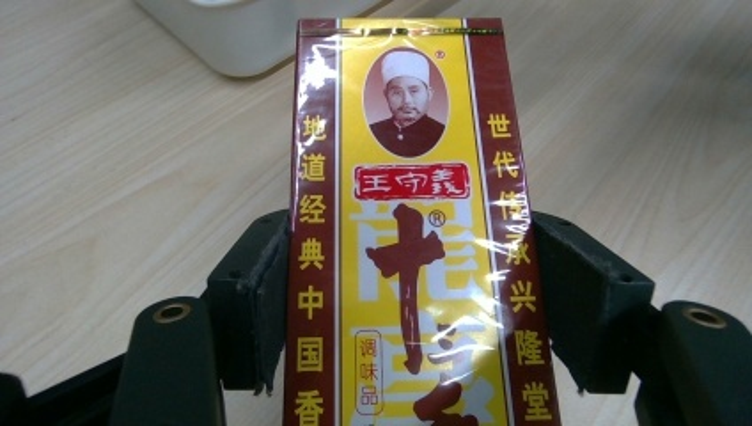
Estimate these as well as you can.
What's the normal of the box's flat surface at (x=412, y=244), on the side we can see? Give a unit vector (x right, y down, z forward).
(0.03, -0.31, -0.95)
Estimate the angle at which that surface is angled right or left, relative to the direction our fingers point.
2° right
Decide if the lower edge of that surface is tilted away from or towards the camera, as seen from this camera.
towards the camera
